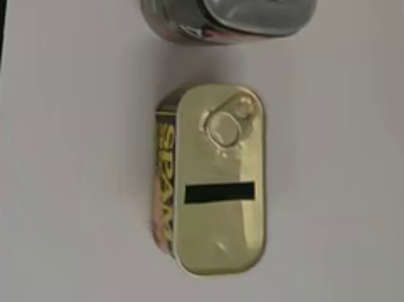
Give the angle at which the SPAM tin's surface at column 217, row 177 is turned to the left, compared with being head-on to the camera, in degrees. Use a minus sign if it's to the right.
-21

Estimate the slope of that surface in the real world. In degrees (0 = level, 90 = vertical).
1 deg

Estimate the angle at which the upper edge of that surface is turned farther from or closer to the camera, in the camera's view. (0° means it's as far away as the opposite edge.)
7 deg closer

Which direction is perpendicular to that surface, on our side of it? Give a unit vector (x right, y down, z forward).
(0.33, 0.08, -0.94)

